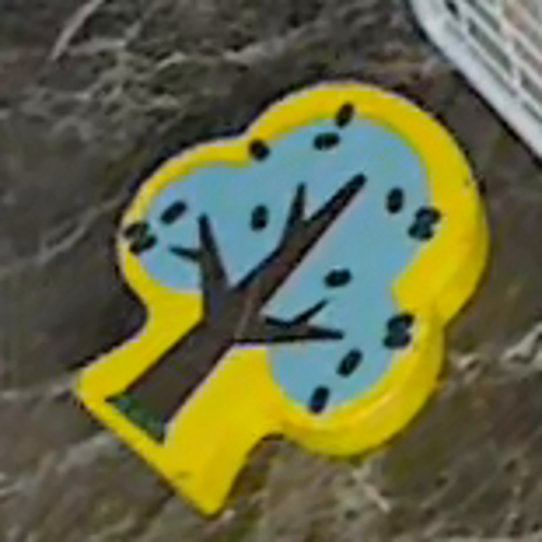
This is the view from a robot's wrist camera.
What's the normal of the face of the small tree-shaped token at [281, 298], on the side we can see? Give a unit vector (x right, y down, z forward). x=-0.23, y=-0.31, z=-0.92
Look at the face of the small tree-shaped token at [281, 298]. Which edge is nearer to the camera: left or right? Right.
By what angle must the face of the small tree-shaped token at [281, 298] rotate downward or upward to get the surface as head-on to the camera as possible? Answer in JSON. {"turn": "down", "degrees": 18}
